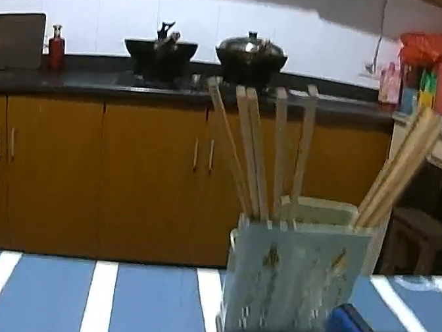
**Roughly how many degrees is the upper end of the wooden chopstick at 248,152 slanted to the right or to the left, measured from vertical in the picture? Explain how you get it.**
Ends: upper 240,85; lower 255,218
Result: To the left by 7°

